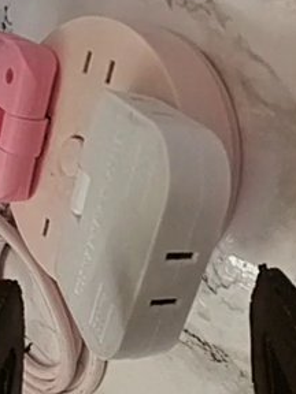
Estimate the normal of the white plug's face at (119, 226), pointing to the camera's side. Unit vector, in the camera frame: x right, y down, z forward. [-0.85, -0.05, -0.52]
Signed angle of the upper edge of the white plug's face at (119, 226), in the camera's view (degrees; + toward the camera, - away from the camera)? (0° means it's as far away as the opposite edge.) -4
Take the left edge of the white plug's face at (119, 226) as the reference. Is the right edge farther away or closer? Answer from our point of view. Closer
